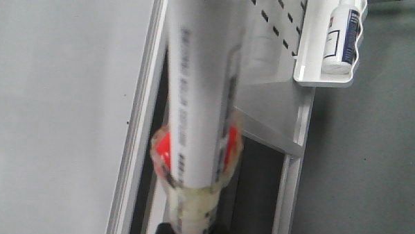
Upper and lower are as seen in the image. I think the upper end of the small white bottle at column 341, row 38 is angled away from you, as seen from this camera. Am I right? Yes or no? Yes.
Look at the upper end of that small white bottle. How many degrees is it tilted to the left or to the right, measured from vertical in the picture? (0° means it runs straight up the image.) Right by 9°.
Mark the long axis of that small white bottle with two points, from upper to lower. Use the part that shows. column 347, row 0 and column 335, row 74
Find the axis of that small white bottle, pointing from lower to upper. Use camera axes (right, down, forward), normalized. x=0.19, y=-0.96, z=0.21
